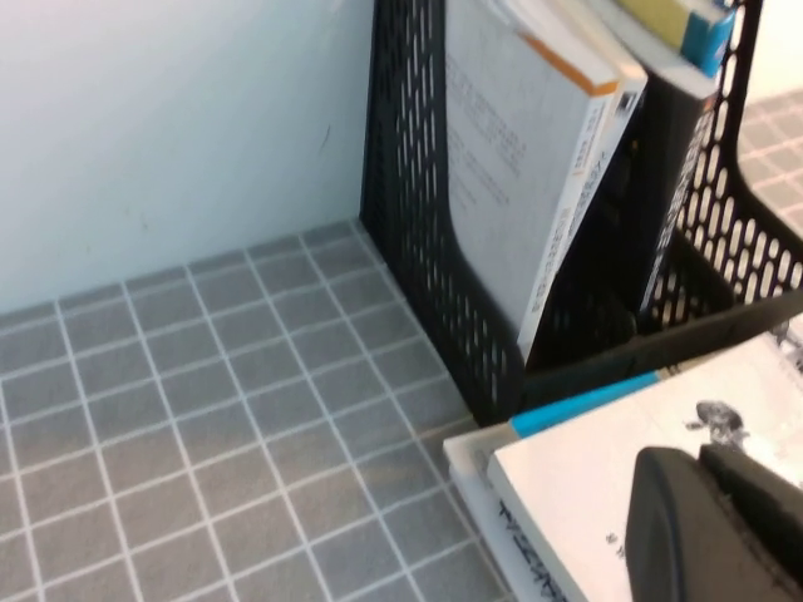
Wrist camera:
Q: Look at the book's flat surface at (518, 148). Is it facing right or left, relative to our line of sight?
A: Left
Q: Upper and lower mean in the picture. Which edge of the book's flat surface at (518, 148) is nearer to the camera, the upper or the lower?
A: Upper
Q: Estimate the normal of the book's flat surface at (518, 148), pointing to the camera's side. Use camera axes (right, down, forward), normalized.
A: x=-0.90, y=0.28, z=-0.34
